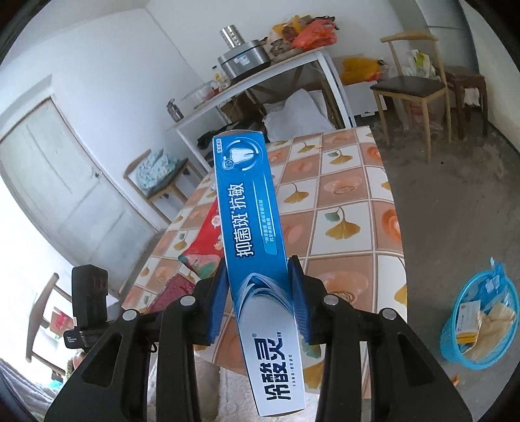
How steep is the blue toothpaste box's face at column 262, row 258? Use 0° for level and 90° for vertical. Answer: 46 degrees
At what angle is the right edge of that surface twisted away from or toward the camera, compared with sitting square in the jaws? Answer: 0 degrees
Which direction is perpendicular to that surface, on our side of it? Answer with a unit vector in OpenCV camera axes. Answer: x=0.01, y=-0.23, z=-0.97
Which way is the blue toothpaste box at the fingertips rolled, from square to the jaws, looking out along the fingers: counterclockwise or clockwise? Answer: counterclockwise
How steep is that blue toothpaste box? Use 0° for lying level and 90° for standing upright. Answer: 39 degrees
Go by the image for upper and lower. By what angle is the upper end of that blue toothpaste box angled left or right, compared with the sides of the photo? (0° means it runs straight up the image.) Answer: 10 degrees left
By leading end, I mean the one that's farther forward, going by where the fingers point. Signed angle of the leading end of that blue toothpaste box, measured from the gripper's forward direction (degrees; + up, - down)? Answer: 63
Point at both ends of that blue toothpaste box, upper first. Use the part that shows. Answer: column 234, row 130 and column 285, row 413
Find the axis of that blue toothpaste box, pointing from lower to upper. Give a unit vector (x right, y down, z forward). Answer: x=-0.17, y=-0.96, z=0.22
